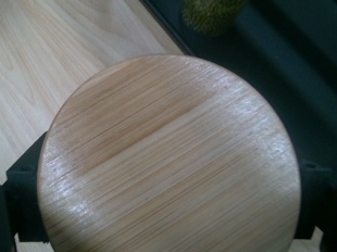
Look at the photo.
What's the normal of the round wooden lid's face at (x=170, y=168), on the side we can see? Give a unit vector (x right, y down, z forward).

x=0.17, y=-0.10, z=-0.98

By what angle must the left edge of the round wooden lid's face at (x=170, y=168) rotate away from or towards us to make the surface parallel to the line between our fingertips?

turn it 1° away from us

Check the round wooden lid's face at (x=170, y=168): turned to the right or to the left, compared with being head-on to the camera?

to the right

